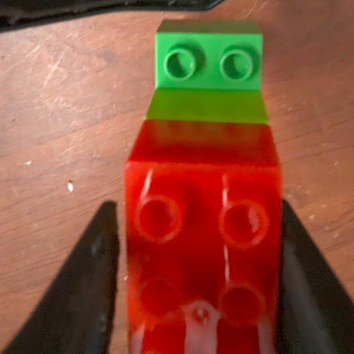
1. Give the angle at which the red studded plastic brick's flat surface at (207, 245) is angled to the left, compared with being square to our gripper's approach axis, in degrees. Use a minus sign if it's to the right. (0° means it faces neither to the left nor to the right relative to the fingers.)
3
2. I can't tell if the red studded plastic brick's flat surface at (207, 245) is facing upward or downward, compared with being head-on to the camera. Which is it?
downward
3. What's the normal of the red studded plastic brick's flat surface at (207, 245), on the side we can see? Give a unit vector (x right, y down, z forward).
(-0.11, 0.45, -0.89)
